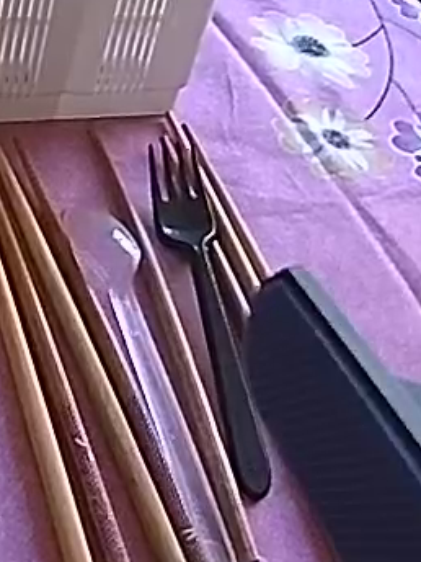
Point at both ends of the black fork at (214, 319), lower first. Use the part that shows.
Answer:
(259, 499) and (162, 140)
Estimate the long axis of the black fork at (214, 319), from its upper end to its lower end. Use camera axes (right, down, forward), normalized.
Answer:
(0.24, 0.76, -0.60)
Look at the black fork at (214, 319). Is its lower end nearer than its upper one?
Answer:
yes
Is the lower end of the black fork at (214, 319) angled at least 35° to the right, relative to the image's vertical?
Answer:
no
